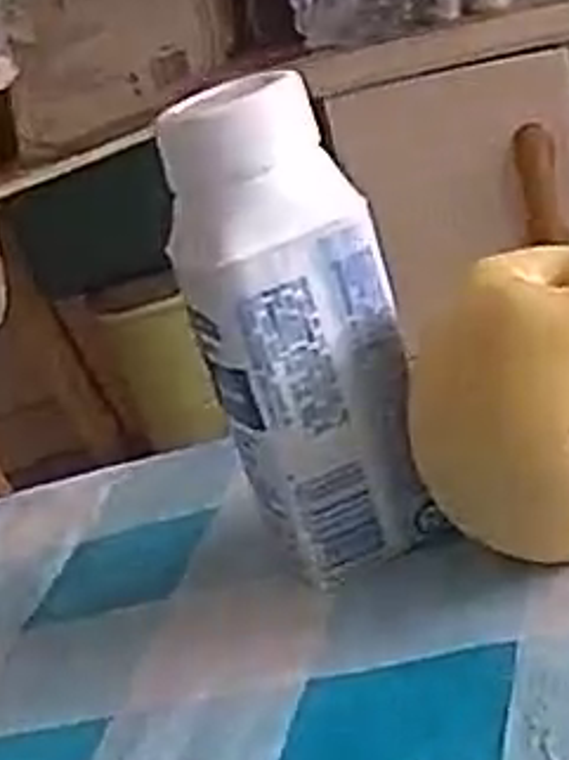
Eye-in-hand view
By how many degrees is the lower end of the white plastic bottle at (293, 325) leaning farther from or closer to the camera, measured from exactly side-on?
farther from the camera by 13 degrees
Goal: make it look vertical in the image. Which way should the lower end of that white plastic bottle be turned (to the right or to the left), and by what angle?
turn it to the left by 15 degrees
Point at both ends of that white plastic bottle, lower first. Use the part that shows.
(362, 572) and (232, 77)
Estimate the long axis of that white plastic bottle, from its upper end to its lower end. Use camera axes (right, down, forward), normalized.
x=0.27, y=0.93, z=0.25
